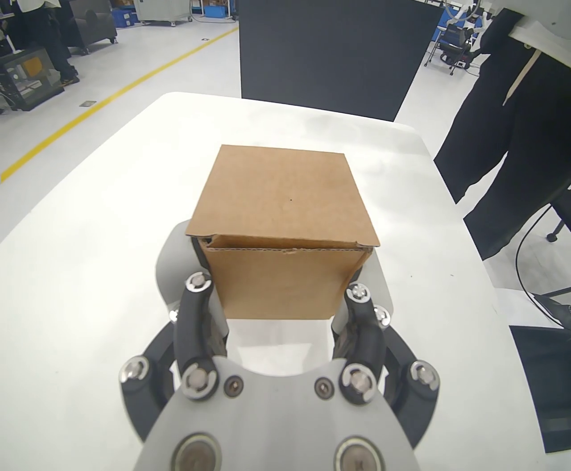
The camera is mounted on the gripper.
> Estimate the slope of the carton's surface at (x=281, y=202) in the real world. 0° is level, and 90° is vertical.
5°
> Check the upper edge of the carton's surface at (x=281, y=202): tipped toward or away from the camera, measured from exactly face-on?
away
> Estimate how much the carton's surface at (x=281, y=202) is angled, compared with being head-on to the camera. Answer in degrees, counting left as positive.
-5
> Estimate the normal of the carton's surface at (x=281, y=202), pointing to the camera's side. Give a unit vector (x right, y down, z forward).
x=0.07, y=-0.67, z=-0.74
